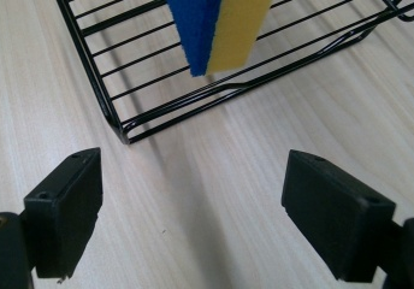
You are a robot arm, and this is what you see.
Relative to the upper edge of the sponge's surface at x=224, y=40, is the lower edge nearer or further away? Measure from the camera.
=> further away
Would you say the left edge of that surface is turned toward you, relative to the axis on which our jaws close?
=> yes
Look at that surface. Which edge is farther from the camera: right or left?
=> right
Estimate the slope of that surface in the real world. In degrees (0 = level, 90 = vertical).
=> 90 deg
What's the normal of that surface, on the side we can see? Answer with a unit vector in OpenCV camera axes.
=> (0.21, 0.93, -0.28)
